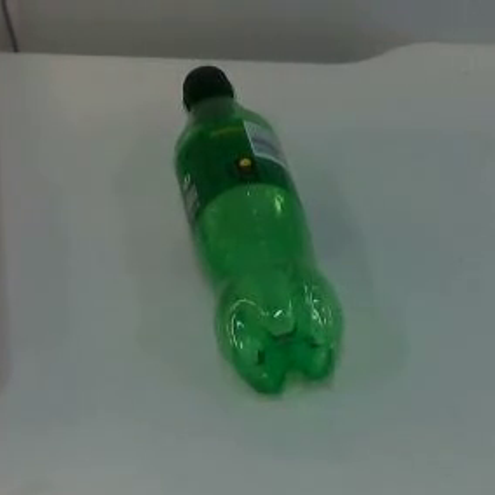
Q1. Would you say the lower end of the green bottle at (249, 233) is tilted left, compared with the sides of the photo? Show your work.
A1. Ends: lower (296, 386); upper (199, 67)
Result: no

